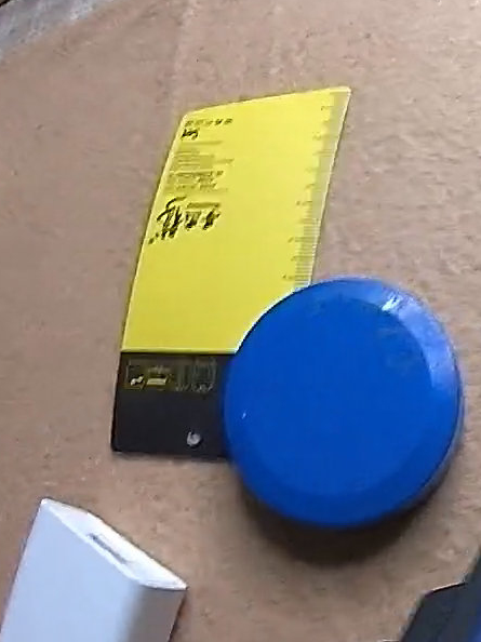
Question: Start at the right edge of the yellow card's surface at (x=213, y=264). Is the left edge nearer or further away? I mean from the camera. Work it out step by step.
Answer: Normal (right, down, forward): x=-0.39, y=-0.38, z=-0.84
Result: Further away.

